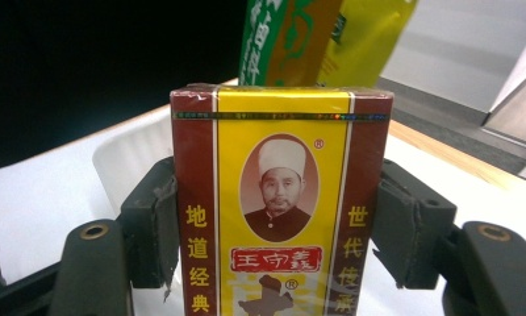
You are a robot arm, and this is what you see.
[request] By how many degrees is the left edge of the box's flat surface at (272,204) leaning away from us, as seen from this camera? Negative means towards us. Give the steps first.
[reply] Normal (right, down, forward): [0.06, 0.29, -0.95]
Result: -6
